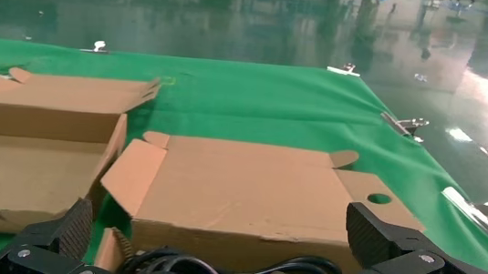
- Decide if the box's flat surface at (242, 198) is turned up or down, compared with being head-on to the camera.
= up
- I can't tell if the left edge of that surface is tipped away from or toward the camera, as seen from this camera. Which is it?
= toward the camera
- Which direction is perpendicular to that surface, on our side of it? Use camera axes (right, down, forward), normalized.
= (0.13, -0.93, -0.36)
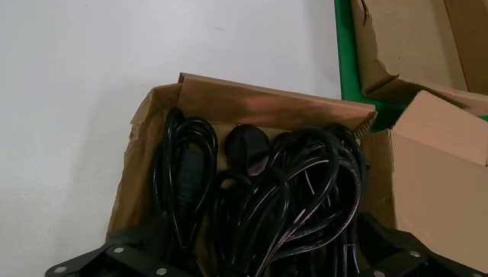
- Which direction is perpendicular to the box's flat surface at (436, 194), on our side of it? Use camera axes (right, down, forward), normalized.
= (0.48, -0.17, -0.86)
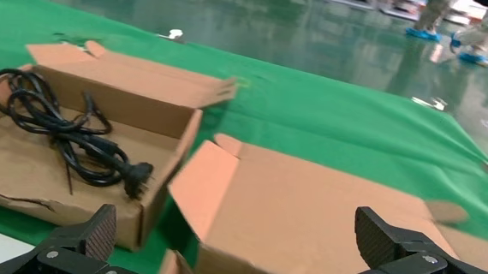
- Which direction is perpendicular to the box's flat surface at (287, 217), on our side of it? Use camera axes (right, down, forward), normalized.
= (0.26, -0.90, -0.36)
